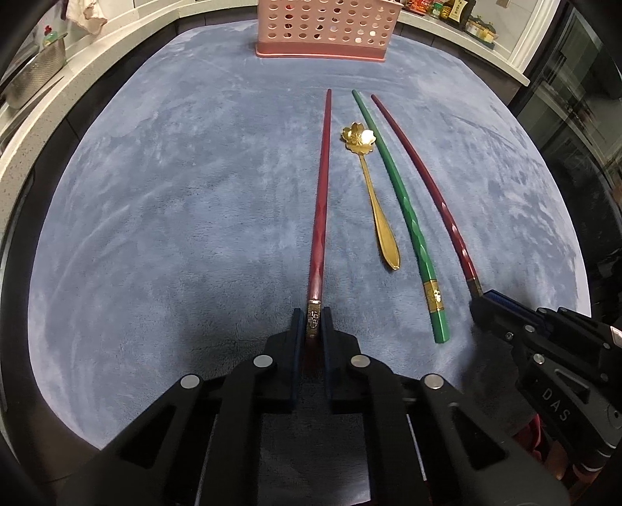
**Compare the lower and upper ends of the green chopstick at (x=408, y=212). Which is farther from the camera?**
the upper end

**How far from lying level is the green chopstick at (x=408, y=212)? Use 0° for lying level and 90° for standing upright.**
1°

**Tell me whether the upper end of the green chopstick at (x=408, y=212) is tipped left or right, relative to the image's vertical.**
left

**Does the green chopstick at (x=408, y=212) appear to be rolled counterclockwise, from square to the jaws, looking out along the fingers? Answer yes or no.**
yes

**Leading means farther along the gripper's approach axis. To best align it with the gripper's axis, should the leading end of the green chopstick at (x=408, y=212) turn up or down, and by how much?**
turn it 54° down

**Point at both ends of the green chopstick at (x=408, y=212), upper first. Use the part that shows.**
(x=353, y=89) and (x=442, y=343)

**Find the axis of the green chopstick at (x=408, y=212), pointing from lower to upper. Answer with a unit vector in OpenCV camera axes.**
[-0.14, -0.92, 0.35]

